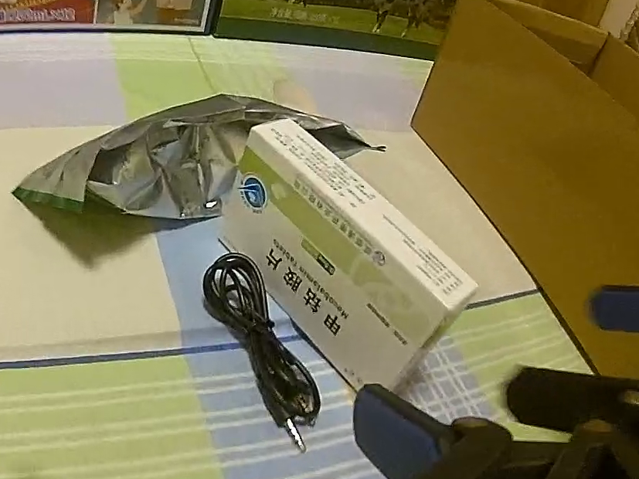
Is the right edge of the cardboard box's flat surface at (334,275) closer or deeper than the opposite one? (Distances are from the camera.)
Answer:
closer
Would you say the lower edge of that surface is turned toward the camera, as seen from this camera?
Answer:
no
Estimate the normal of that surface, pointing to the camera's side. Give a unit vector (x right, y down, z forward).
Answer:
(-0.65, 0.28, -0.71)
